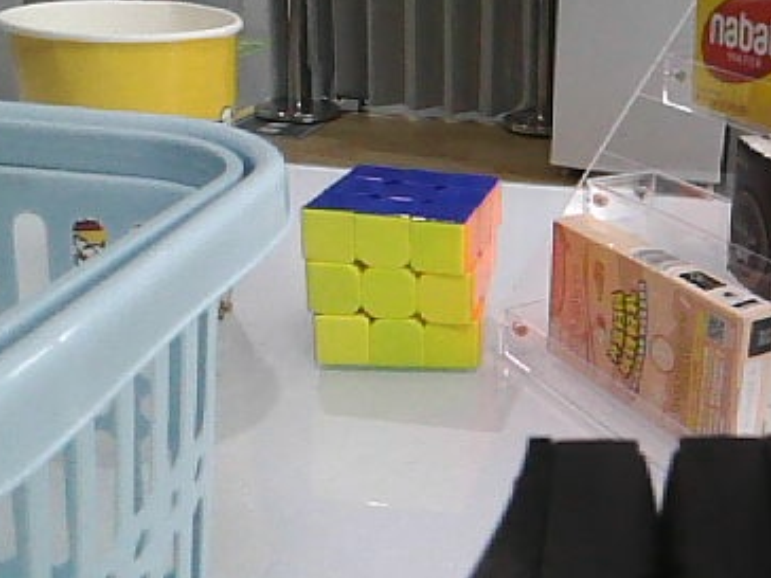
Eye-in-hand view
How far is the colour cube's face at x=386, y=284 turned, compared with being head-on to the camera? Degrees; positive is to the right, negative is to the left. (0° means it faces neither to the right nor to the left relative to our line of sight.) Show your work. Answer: Normal (right, down, forward): [-0.22, 0.37, -0.90]
Result: -14
